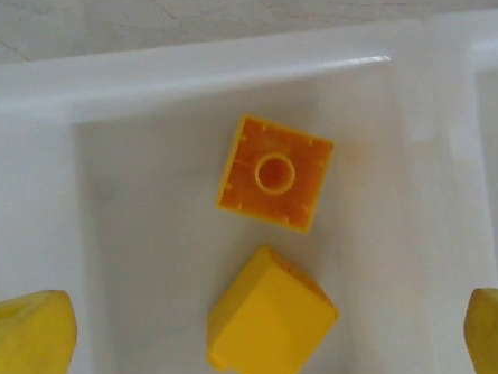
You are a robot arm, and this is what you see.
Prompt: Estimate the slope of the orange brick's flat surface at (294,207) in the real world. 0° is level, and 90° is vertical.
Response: 7 degrees

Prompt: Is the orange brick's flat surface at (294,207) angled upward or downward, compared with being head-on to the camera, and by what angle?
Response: down by 14 degrees

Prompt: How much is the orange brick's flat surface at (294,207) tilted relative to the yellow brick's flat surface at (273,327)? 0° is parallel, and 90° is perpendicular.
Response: 5 degrees

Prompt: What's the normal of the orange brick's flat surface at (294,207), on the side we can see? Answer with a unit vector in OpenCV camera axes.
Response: (0.04, 0.19, -0.98)

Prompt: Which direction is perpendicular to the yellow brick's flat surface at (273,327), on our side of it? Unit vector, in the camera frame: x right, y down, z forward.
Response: (0.06, 0.11, -0.99)

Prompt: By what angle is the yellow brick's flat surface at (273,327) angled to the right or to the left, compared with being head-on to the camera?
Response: right by 7 degrees

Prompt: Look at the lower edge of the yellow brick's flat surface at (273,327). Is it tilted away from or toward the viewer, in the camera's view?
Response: away

